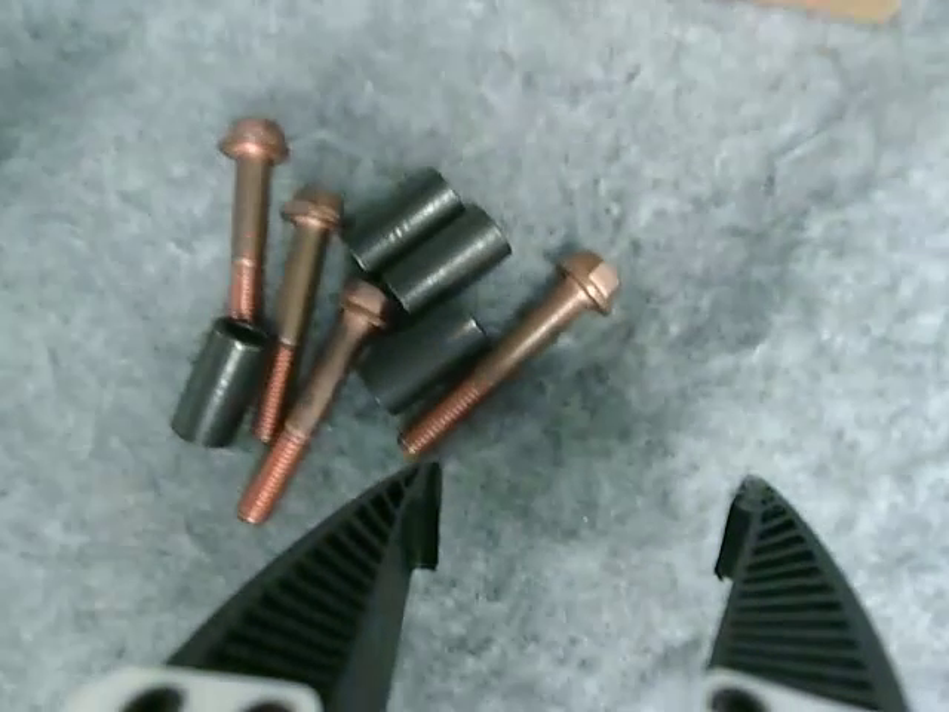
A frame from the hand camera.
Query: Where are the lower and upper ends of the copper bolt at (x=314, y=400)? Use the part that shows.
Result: (x=247, y=522) and (x=376, y=288)
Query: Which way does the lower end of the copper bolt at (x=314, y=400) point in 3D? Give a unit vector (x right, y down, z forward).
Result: x=-0.47, y=0.88, z=-0.04
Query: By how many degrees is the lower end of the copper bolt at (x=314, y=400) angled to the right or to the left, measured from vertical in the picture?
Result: 29° to the left
